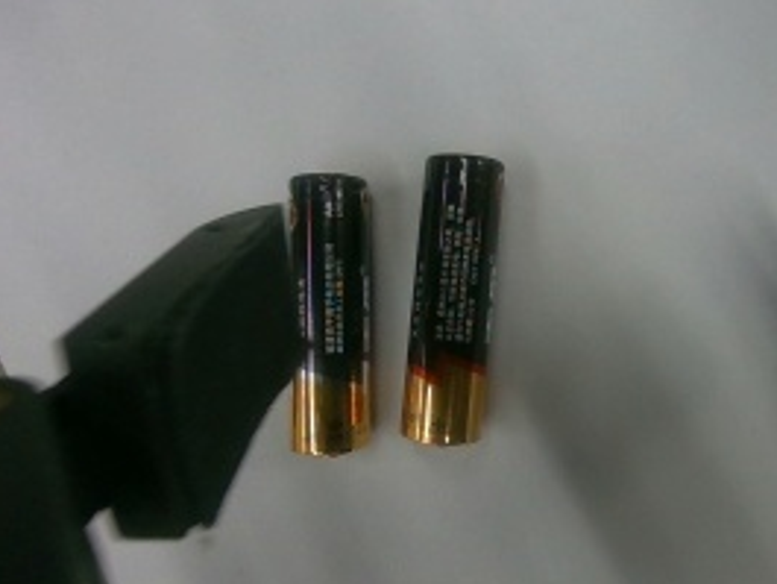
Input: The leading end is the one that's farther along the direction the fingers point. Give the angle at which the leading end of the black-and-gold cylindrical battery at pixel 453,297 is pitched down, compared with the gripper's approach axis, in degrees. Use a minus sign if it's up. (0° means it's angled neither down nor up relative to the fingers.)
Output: -74
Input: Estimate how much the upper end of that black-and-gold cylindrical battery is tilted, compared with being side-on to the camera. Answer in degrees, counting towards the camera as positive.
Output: 7
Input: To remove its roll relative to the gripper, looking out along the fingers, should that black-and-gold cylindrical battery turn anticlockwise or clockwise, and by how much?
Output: Turn it 5 degrees anticlockwise
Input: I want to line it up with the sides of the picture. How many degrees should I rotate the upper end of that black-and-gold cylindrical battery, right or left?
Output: Turn it 5 degrees left
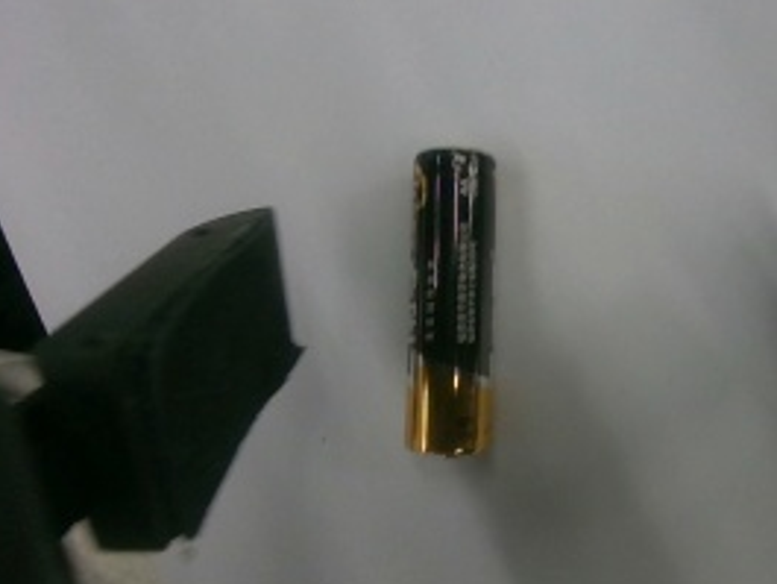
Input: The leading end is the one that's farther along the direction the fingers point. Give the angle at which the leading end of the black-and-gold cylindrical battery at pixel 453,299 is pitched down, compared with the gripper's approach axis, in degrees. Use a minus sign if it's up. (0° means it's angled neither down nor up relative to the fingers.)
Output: -69
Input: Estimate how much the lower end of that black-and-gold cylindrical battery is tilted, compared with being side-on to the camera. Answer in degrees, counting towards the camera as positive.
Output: -1
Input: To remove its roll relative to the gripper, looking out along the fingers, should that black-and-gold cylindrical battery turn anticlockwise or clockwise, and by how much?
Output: Turn it 1 degree clockwise
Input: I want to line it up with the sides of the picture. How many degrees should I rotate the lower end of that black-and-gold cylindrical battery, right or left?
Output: 0 degrees
